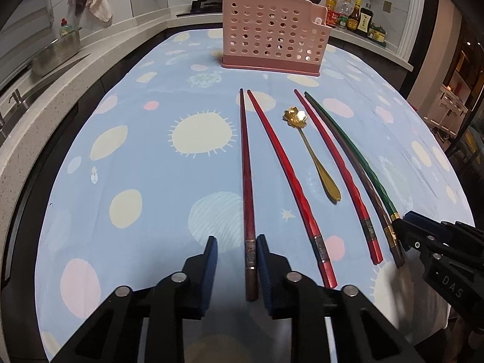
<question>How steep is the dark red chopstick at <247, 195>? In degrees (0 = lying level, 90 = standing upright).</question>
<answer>1°</answer>
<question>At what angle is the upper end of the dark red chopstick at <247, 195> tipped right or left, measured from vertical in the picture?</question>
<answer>3° left</answer>
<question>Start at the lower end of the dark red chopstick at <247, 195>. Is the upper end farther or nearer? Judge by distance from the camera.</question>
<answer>Farther</answer>
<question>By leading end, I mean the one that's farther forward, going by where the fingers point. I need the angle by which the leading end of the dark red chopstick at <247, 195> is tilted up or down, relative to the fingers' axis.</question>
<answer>43° up</answer>
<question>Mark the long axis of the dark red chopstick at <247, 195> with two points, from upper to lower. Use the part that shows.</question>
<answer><241, 89> and <251, 301></answer>
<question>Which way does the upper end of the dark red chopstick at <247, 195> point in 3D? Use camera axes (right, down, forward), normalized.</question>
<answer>x=-0.03, y=-0.82, z=0.57</answer>
